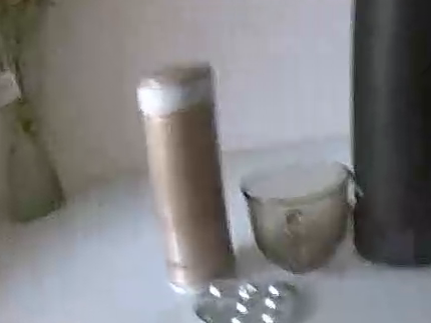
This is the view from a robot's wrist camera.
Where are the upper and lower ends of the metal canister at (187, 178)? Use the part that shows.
(175, 66) and (207, 289)
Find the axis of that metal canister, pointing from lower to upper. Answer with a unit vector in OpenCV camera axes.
[-0.15, -0.95, -0.28]
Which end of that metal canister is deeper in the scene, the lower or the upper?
lower
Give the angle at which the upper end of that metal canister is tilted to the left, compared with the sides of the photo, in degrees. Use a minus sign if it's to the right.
8
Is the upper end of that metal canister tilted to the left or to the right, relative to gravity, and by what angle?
0 deg
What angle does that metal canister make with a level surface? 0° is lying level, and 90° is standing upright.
90 deg
